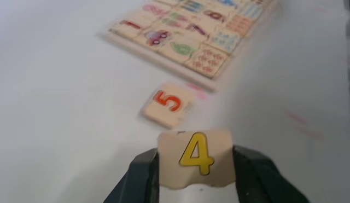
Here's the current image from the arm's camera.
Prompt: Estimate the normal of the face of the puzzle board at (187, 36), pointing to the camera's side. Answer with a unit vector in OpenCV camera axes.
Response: [0.11, -0.62, -0.78]

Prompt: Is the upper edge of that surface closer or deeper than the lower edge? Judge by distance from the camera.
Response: deeper

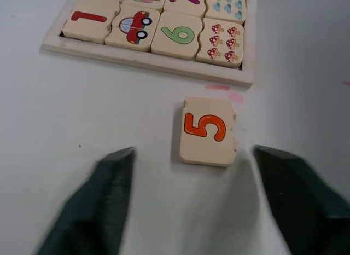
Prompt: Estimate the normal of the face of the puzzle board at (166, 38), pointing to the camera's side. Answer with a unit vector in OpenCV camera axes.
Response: [0.09, -0.39, -0.91]

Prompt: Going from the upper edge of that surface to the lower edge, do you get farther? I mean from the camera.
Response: no

